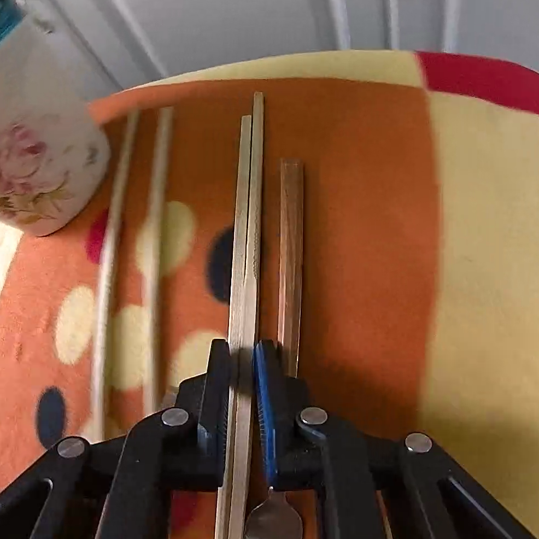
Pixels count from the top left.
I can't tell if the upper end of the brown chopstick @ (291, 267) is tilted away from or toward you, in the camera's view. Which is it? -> Away.
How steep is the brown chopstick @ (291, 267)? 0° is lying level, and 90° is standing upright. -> 1°.
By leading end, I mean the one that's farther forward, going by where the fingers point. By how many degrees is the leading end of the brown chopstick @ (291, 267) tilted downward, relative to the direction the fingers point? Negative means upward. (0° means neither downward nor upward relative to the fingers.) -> -55
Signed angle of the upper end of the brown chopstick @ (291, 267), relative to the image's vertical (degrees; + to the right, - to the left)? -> 1
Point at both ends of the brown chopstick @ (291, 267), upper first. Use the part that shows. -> (291, 158) and (287, 376)
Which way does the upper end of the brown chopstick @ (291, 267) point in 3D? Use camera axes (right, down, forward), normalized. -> x=0.04, y=-0.94, z=0.34
